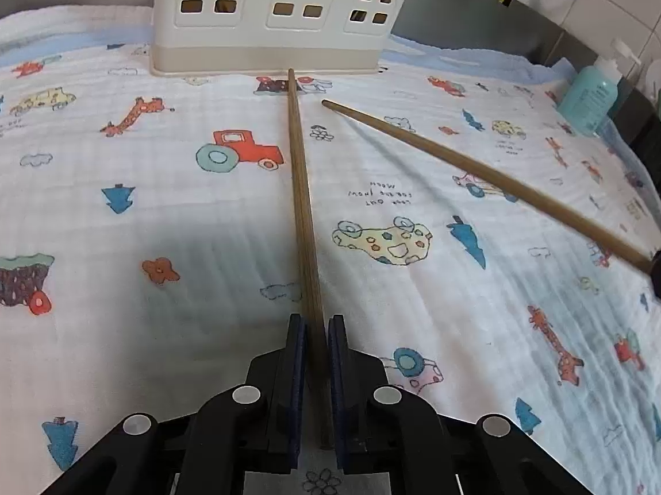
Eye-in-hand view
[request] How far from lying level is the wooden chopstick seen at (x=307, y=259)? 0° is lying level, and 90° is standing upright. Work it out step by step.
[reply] Ends: upper (x=290, y=69); lower (x=327, y=448)
Axis, lower to upper (right, down, forward): [-0.12, -0.83, 0.55]
Up: [0.27, -0.57, -0.78]
Result: 1°
